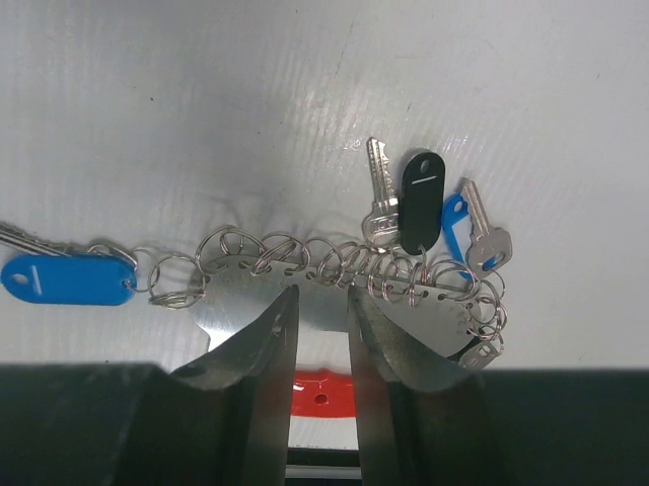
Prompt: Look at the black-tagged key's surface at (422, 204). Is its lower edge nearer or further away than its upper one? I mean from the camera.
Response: Further away

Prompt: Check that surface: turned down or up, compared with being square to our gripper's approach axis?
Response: Up

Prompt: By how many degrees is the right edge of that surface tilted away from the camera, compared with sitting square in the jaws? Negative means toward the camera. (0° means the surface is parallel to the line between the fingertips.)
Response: 19

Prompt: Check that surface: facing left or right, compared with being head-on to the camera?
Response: Right

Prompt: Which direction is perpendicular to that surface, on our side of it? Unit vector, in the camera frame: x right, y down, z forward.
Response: x=0.31, y=0.44, z=-0.84

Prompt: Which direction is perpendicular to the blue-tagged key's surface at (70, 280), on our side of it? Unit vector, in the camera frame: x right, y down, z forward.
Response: x=0.17, y=0.37, z=-0.91

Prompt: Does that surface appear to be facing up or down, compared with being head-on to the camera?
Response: Down

